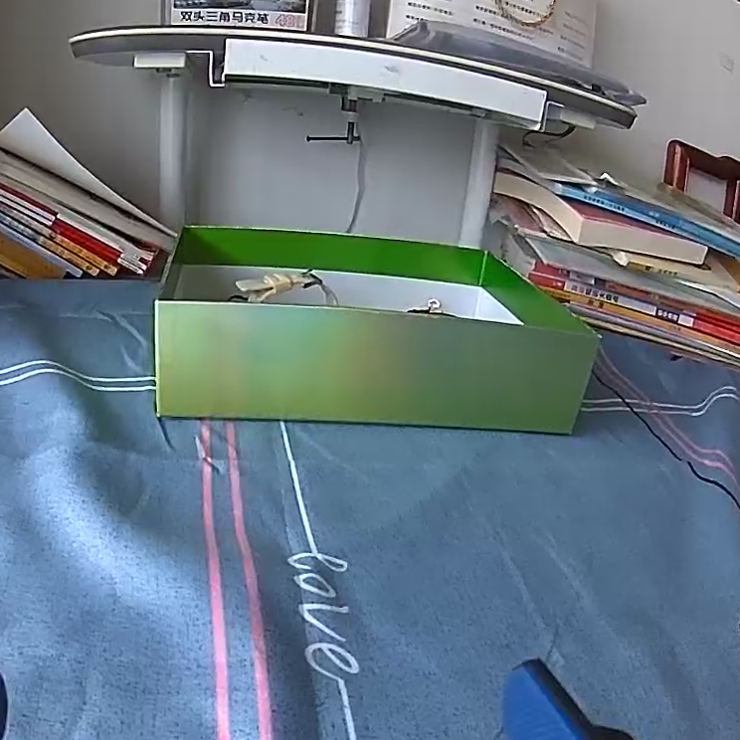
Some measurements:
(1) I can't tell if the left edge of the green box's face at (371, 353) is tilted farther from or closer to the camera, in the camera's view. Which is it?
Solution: Closer to the camera
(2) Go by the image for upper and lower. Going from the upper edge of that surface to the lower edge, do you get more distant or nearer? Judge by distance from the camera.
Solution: More distant
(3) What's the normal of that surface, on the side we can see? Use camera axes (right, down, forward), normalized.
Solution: [0.20, 0.44, -0.88]
